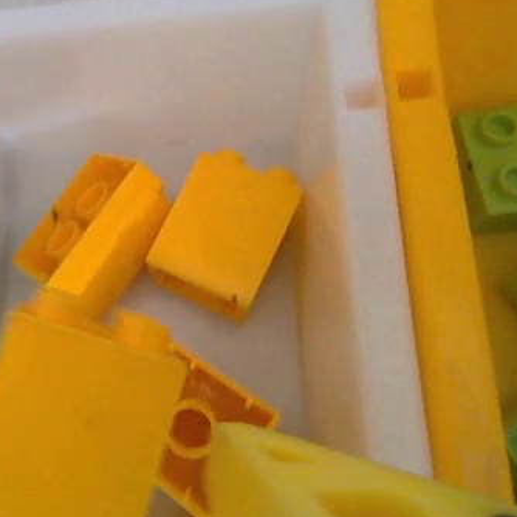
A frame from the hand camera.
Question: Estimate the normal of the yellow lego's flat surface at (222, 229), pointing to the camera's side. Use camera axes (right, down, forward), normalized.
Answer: x=0.08, y=-0.26, z=-0.96

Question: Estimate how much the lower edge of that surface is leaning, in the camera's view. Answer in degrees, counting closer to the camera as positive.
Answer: 18

